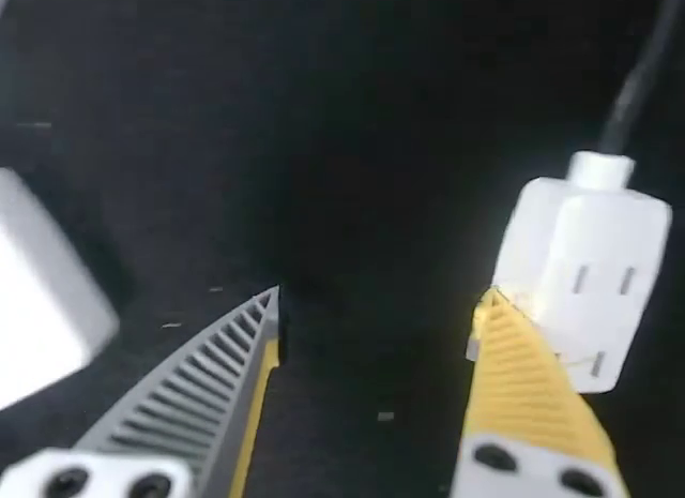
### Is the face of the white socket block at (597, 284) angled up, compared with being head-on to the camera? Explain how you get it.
Normal (right, down, forward): [0.02, 0.29, -0.96]
Result: no

